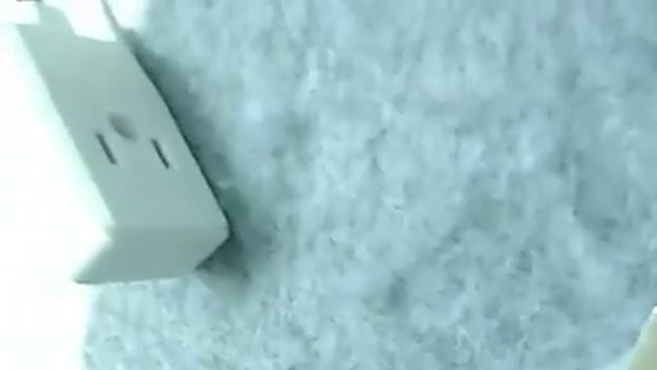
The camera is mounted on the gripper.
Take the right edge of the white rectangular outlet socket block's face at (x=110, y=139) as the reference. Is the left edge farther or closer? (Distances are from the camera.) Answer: Closer
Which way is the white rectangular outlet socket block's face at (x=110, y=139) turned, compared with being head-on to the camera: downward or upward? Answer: Upward
